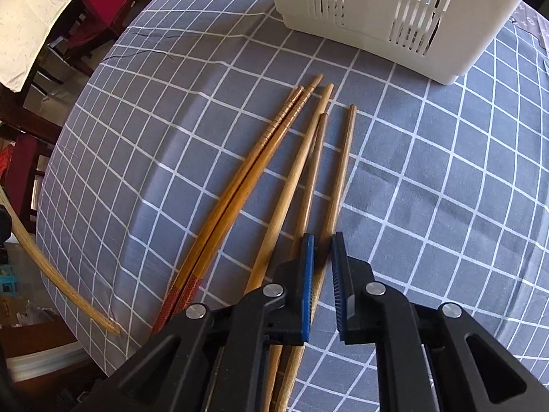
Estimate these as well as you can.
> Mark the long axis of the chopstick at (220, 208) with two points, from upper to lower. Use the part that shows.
(302, 87) and (155, 335)
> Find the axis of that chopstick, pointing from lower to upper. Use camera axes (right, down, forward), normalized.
x=0.53, y=-0.85, z=-0.03
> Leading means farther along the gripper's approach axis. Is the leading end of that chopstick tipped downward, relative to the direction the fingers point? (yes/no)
No
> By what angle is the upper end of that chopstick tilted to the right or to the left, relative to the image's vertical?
30 deg right
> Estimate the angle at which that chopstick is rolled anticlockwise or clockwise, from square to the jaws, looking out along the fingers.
34 deg clockwise
